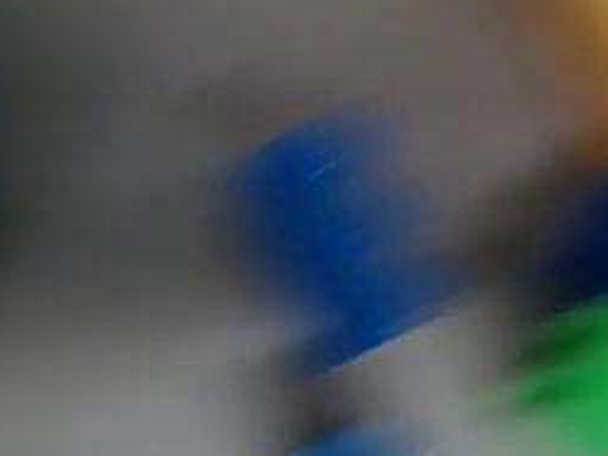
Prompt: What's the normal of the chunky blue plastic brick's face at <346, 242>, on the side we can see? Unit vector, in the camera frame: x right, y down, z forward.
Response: (0.08, -0.20, -0.98)

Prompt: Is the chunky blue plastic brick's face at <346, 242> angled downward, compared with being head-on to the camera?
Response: no

